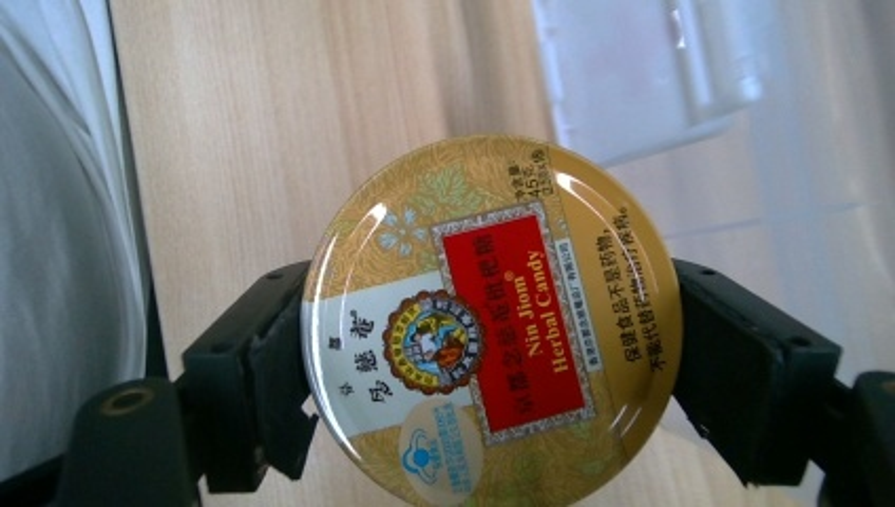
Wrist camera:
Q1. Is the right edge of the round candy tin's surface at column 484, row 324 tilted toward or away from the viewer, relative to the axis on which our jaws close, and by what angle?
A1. 3° away

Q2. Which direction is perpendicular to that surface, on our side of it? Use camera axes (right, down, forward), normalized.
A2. (0.05, -0.04, -1.00)

